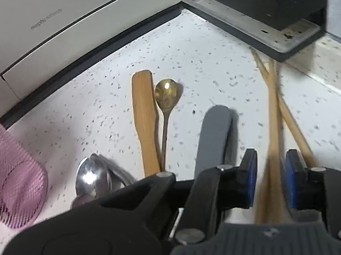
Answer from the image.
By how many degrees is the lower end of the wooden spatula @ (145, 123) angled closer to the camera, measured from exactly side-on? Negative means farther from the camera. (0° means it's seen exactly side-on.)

46

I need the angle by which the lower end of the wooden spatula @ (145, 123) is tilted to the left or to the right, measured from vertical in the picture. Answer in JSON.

{"direction": "right", "degrees": 6}

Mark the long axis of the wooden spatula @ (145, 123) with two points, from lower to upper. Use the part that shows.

(153, 175) and (141, 70)

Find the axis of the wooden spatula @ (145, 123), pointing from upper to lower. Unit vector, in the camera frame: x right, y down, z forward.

(0.14, 0.72, -0.68)

